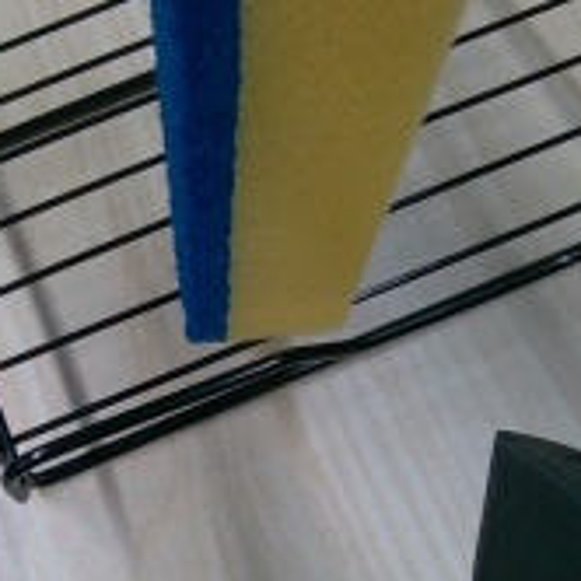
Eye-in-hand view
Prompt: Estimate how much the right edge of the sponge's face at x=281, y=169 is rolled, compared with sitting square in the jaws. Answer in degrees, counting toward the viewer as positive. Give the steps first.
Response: Normal (right, down, forward): (0.10, 0.82, -0.57)
Line between the fingertips: (0.98, 0.02, 0.17)
Result: -1

